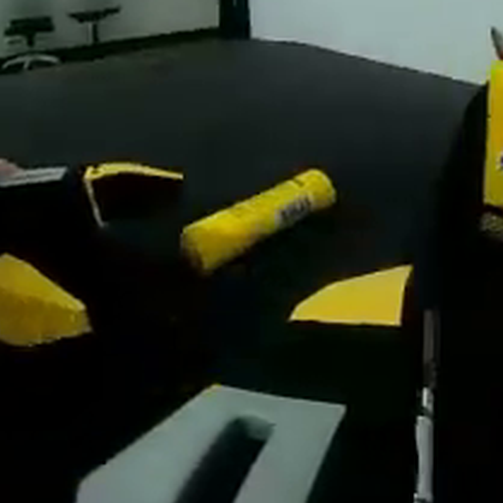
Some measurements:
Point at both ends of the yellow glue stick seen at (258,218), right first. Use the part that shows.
(330,181) and (185,254)
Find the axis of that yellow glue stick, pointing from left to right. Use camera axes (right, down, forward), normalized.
[0.77, -0.44, 0.46]
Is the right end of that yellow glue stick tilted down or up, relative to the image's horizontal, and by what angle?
27 degrees up.
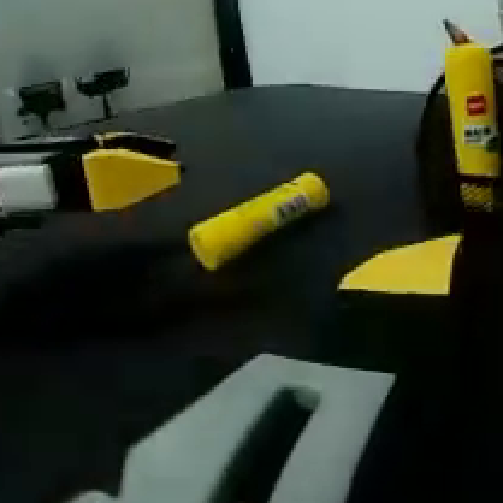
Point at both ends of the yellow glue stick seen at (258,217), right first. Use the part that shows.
(324,183) and (192,251)
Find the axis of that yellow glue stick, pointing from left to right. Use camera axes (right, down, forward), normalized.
[0.77, -0.45, 0.46]
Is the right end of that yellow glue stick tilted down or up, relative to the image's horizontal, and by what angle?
27 degrees up.
